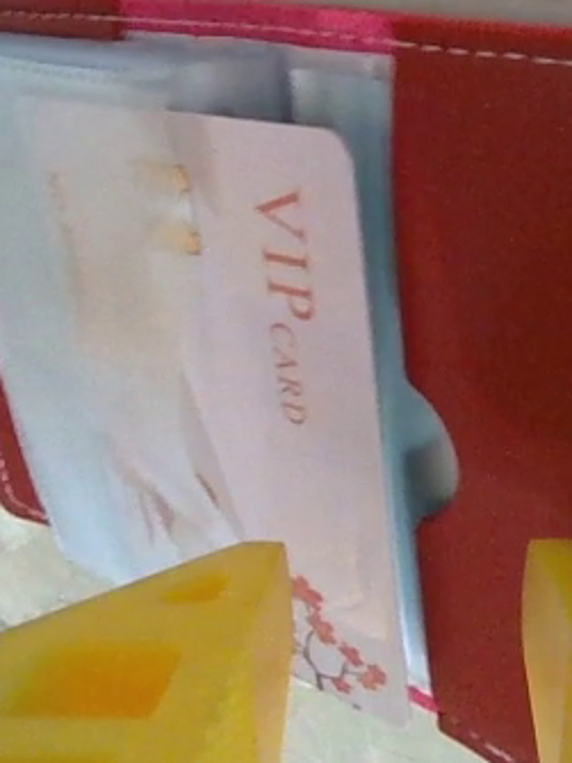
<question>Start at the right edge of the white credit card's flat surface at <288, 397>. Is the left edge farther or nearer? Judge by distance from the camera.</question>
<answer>farther</answer>
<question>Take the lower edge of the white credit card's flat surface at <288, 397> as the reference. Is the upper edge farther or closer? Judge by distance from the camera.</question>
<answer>closer</answer>
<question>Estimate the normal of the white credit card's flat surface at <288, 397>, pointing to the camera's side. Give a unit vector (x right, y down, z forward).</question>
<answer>(-0.60, 0.47, -0.65)</answer>
